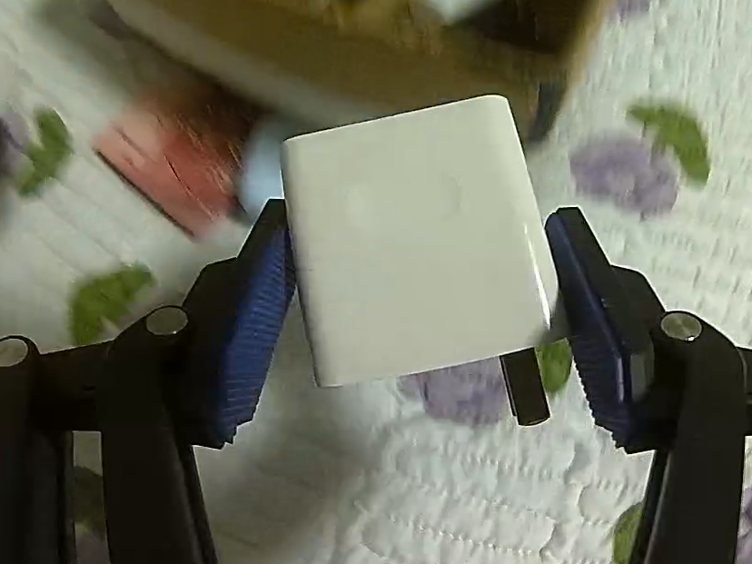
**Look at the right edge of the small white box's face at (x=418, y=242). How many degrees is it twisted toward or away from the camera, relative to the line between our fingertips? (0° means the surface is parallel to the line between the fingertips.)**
Toward by 2°

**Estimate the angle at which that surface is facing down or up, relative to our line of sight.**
Up by 15°

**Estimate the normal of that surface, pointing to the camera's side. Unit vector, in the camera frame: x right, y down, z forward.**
(-0.12, -0.18, -0.98)

